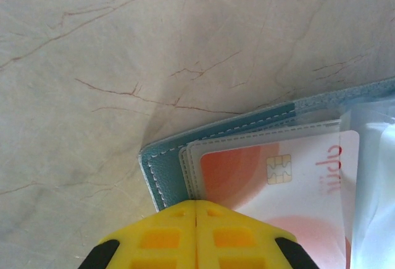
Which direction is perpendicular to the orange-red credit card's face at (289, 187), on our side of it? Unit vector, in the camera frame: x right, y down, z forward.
(0.11, 0.34, -0.93)

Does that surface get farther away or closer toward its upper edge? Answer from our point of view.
closer

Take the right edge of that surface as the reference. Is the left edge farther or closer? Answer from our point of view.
closer

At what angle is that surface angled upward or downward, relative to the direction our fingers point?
upward by 9 deg

